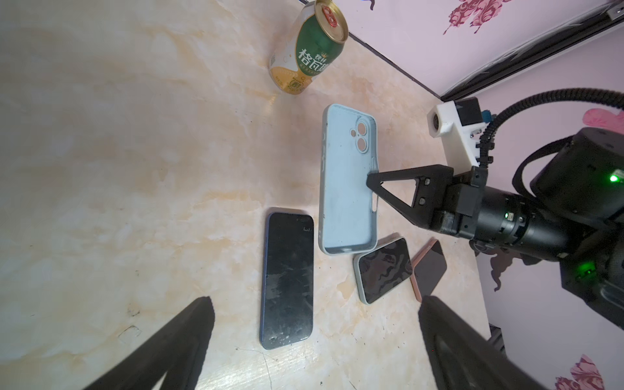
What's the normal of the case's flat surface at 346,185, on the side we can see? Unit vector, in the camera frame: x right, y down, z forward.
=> (0.48, -0.01, -0.88)
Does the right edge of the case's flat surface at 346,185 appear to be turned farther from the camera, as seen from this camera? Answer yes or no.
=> Yes.
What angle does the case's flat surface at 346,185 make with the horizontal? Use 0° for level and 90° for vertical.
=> 13°.
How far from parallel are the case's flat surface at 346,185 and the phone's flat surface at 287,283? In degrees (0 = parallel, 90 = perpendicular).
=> 12°.
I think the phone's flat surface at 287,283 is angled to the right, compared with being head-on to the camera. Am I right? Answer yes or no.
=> Yes.
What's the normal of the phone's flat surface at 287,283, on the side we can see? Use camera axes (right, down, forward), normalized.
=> (0.59, -0.16, -0.79)
